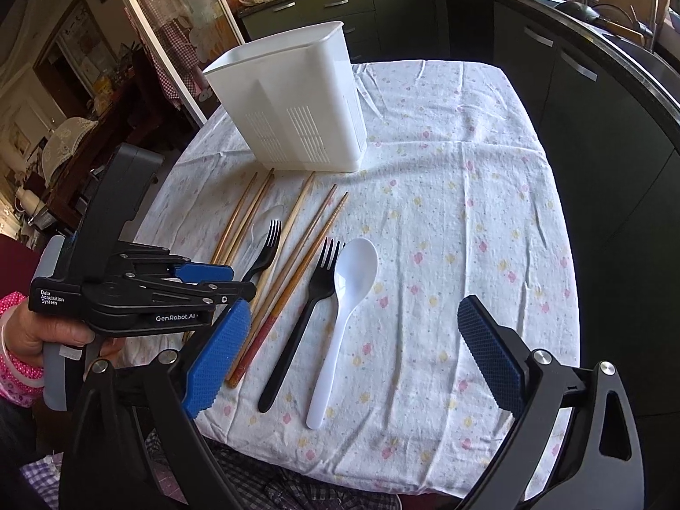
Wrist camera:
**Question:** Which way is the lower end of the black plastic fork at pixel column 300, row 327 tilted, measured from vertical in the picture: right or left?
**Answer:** left

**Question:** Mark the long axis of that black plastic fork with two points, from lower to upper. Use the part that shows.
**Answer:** column 261, row 412 and column 339, row 241

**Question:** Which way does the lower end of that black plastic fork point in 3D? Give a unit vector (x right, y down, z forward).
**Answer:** x=-0.39, y=0.87, z=-0.31

